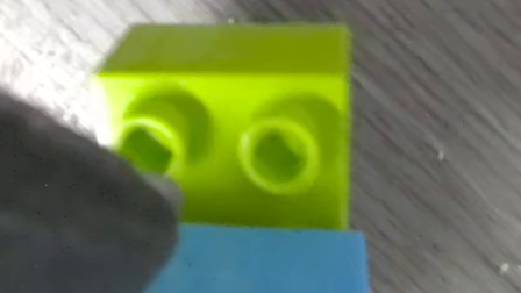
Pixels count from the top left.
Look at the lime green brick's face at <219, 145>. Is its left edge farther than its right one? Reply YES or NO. YES
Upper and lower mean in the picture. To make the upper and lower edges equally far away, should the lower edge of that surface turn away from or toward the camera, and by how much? turn it toward the camera by 17 degrees
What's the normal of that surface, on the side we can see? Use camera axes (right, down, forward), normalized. [-0.09, 0.30, -0.95]
